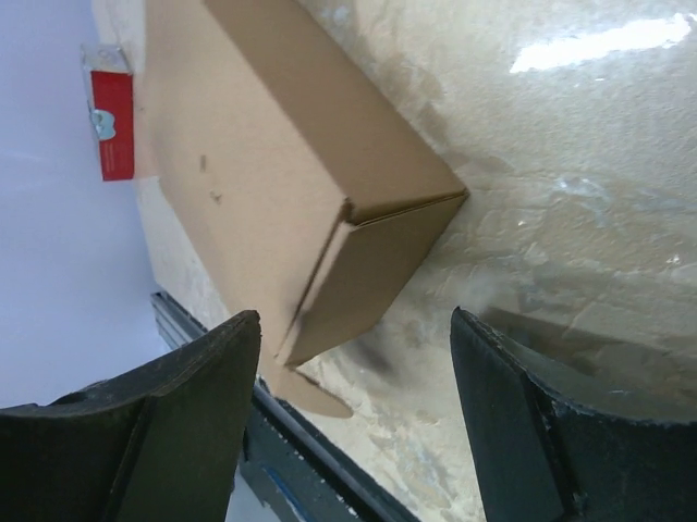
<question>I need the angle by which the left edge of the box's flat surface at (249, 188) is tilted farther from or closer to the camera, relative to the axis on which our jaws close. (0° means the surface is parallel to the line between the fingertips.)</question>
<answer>Farther by 51 degrees</answer>
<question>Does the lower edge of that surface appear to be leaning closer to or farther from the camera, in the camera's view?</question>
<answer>Farther</answer>
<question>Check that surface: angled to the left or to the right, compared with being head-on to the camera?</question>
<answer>Left</answer>
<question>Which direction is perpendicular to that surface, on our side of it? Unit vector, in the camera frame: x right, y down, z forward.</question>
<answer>[-0.79, 0.22, -0.57]</answer>
